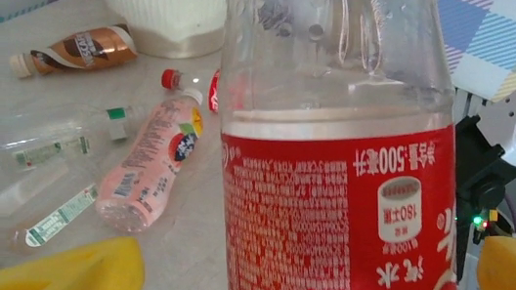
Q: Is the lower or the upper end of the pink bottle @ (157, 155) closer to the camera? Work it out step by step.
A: Ends: upper (197, 90); lower (113, 226)
Axis, lower to upper (right, down, forward): x=0.26, y=-0.72, z=0.64
Result: The lower end
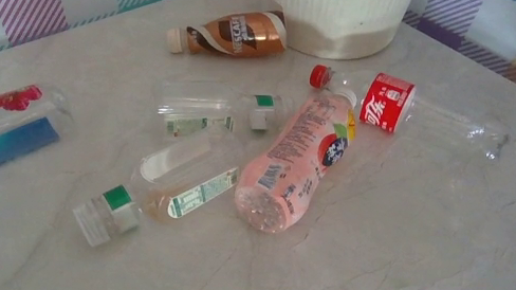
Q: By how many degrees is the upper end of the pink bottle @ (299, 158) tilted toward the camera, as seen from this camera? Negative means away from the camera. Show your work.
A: Ends: upper (348, 89); lower (252, 225)
Axis, lower to upper (right, down, forward): x=0.51, y=-0.62, z=0.59
Result: -40
